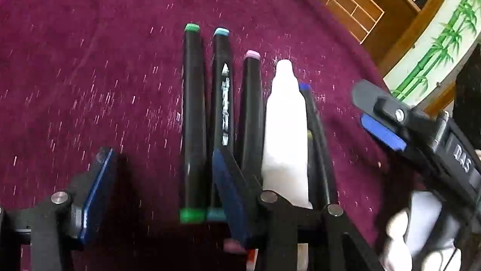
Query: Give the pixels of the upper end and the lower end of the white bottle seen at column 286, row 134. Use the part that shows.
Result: column 282, row 59 and column 281, row 209
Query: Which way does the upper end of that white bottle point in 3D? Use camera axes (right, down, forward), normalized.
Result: x=0.10, y=-0.87, z=0.49
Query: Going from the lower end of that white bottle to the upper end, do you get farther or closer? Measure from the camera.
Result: Farther
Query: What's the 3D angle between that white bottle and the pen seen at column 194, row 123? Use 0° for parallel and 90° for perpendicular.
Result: 13°
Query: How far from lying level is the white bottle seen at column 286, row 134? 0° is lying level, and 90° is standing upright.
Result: 1°
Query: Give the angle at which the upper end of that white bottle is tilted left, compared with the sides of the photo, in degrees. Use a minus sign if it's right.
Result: 0
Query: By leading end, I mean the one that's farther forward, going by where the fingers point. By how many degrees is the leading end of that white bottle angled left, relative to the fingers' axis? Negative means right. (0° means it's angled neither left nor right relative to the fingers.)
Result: -20
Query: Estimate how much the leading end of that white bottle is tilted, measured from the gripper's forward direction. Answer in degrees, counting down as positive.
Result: -38
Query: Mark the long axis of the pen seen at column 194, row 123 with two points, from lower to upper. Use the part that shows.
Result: column 193, row 223 and column 191, row 23
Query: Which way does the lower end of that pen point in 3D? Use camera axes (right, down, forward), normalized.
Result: x=0.10, y=0.92, z=-0.39
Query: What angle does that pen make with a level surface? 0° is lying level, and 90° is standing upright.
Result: 0°
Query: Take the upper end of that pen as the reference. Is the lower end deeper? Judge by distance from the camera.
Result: Nope
